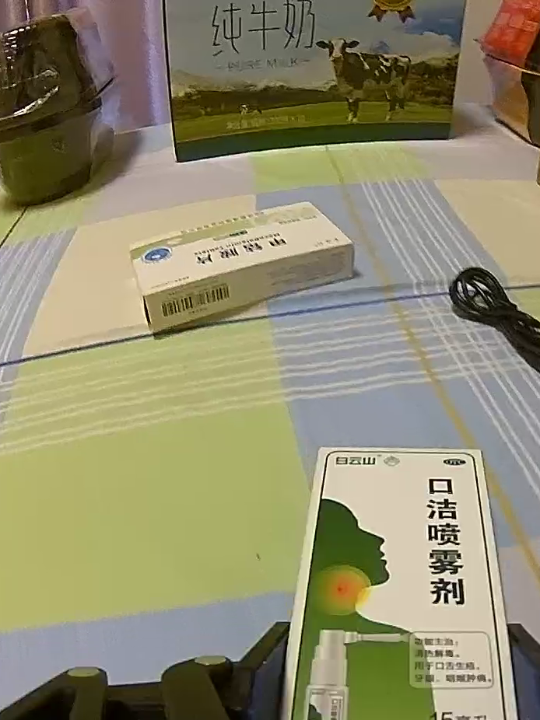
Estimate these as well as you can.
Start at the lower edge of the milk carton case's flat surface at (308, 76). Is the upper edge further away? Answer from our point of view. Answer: no
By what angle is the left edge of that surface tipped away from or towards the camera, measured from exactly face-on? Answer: 10° towards the camera
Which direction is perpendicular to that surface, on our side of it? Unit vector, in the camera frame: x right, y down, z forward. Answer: [0.14, 0.60, -0.78]
